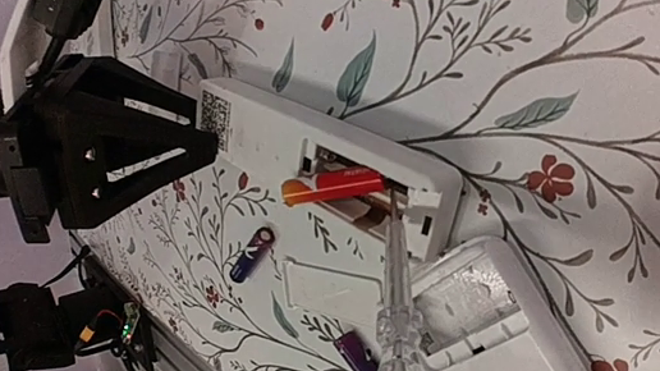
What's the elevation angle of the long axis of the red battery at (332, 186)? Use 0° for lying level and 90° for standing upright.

15 degrees.

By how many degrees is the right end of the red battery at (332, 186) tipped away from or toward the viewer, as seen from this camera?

29 degrees toward the viewer.

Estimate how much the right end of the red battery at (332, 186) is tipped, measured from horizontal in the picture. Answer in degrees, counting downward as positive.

-9

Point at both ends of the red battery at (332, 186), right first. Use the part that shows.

(383, 178) and (282, 194)

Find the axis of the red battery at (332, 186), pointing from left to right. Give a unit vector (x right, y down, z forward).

[0.86, -0.14, -0.49]

